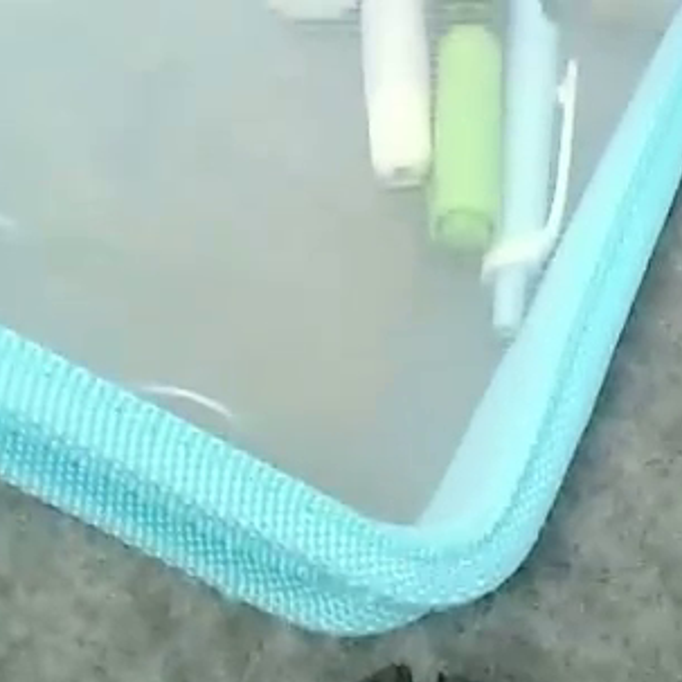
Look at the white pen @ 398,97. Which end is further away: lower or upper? upper
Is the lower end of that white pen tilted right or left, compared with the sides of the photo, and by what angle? 1 deg right
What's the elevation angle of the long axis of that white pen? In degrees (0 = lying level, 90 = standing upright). 0 deg
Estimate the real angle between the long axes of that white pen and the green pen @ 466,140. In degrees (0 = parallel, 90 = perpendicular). 3 deg
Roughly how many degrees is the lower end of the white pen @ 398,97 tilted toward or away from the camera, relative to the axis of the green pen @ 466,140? 1 deg toward
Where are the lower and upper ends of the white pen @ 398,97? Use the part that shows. 399,188 and 397,0
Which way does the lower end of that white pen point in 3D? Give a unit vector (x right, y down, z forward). (-0.02, 0.88, -0.47)
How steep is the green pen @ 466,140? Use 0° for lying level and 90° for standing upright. 1 deg
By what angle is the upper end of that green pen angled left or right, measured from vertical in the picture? 1 deg right
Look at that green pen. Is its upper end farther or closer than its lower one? farther
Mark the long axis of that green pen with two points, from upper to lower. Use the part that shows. 469,22 and 464,250
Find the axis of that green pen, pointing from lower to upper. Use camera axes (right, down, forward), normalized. (0.07, -0.89, 0.45)
